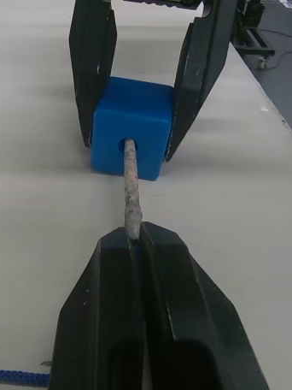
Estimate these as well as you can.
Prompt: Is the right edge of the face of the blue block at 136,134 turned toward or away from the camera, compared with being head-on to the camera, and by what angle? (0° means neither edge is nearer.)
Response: 7° toward the camera

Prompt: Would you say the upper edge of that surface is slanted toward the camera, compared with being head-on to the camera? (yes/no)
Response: Yes

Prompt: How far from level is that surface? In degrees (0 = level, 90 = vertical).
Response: 85°

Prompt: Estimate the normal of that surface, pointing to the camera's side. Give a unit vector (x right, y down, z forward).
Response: (-0.09, 0.59, -0.80)

